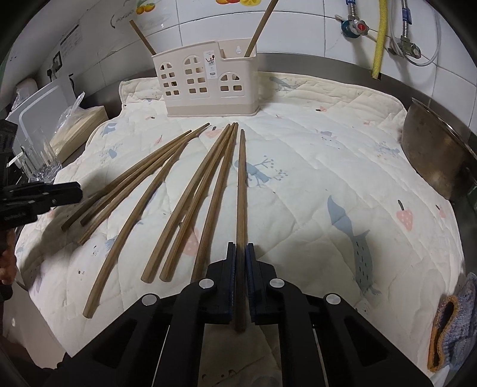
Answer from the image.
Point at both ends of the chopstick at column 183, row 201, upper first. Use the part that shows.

column 229, row 124 and column 144, row 282

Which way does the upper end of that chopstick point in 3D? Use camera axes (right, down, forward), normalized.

x=0.23, y=-0.71, z=0.66

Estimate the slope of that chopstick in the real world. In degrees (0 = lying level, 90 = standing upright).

1 deg

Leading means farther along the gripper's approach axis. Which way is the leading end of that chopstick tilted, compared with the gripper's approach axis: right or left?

Right

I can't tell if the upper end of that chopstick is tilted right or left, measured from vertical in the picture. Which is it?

Right

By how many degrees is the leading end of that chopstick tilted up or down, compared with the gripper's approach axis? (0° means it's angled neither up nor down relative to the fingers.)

35 deg up

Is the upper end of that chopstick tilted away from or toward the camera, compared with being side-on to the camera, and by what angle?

42 deg away

